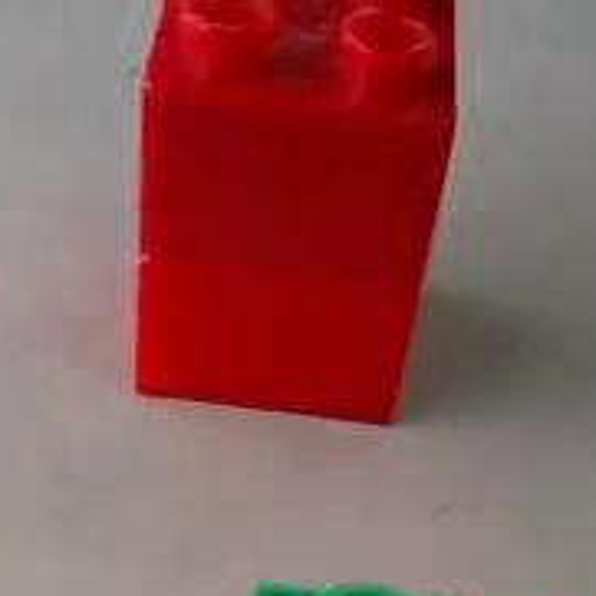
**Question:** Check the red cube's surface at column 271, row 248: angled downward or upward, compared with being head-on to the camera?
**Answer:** down

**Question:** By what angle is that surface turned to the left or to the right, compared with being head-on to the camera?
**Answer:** left by 5°

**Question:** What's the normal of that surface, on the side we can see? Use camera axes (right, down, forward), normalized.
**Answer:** x=-0.06, y=0.54, z=-0.84

